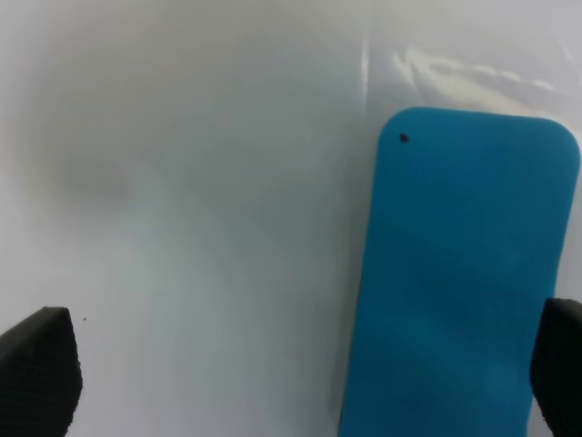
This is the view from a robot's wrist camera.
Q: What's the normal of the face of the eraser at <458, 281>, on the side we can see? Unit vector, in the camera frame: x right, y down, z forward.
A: [-0.30, 0.02, -0.95]
